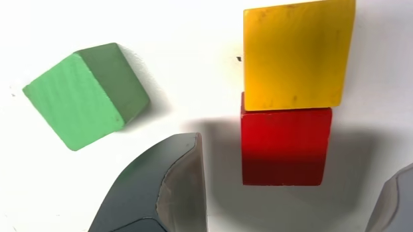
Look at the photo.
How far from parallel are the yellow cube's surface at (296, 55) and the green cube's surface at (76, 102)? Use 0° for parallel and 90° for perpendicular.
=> 2 deg
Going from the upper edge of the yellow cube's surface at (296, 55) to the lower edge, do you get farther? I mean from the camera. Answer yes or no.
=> yes
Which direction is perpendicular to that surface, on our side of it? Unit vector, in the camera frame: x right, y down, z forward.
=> (-0.12, 0.37, -0.92)
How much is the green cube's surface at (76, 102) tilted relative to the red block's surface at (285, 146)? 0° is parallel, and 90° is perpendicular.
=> 1 deg
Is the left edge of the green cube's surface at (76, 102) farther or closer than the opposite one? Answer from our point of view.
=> farther
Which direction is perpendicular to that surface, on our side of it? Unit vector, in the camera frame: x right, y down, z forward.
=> (-0.12, 0.34, -0.93)
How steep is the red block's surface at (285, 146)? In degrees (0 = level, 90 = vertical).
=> 1 deg
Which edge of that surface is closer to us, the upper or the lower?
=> the upper edge
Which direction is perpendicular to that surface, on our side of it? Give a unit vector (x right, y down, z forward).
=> (-0.12, 0.32, -0.94)
